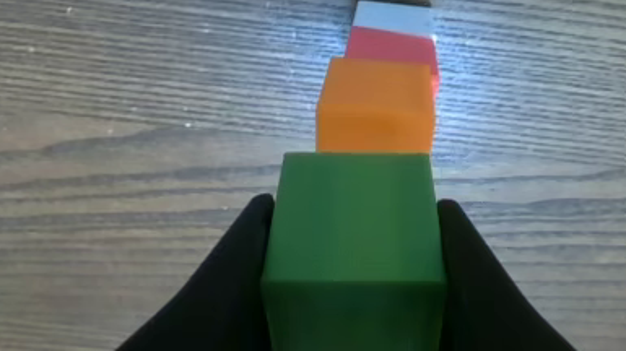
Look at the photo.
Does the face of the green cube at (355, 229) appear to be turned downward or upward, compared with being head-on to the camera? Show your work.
Normal (right, down, forward): [-0.08, -0.63, -0.77]
Result: up

